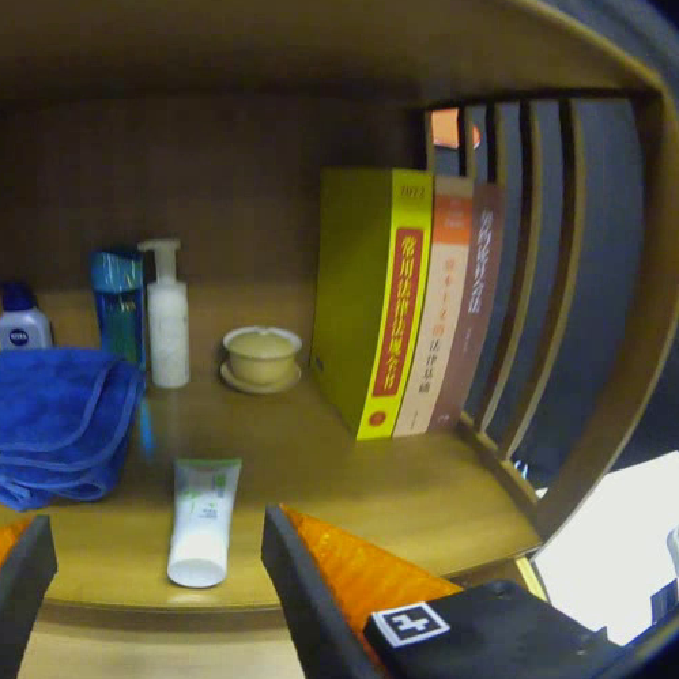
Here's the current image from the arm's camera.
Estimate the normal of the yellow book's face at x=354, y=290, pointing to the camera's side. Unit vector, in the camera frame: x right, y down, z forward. (-0.93, 0.04, -0.37)
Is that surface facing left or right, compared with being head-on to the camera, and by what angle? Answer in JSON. {"direction": "left", "degrees": 66}
